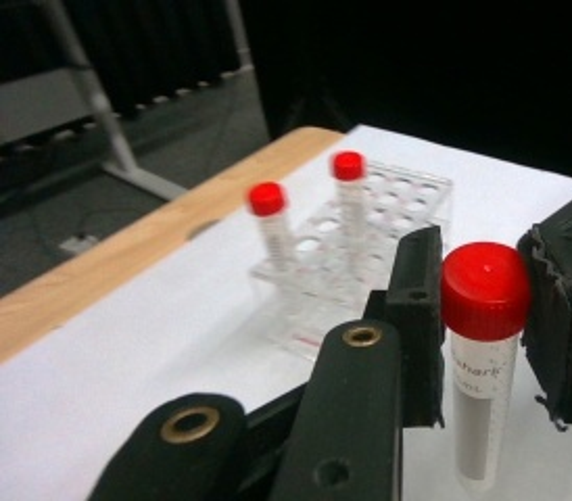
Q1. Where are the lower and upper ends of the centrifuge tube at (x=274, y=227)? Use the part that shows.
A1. (x=285, y=271) and (x=263, y=182)

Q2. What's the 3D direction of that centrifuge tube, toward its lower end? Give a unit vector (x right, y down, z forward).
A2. [0.17, 0.74, 0.65]

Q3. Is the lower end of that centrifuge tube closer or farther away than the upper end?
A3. farther away

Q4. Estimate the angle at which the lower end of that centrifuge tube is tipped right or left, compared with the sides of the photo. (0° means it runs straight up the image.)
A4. 14 degrees right

